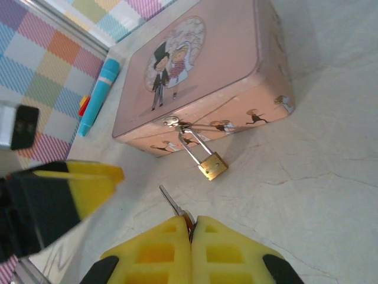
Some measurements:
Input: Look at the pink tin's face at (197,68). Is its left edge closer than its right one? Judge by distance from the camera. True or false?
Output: false
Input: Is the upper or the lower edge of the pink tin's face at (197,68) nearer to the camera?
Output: lower
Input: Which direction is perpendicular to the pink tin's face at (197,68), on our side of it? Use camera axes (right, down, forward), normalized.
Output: (-0.66, -0.37, -0.66)
